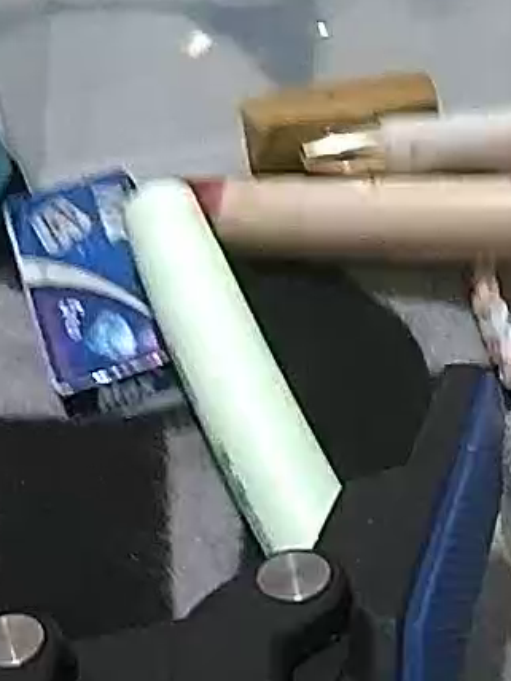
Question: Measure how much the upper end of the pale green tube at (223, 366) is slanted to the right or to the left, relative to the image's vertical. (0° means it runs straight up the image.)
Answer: left by 25 degrees

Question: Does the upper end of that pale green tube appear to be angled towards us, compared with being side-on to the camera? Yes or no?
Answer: no

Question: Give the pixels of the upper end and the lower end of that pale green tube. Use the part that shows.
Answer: (146, 181) and (313, 546)

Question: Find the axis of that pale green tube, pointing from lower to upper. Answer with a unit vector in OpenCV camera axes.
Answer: x=-0.37, y=-0.78, z=0.50

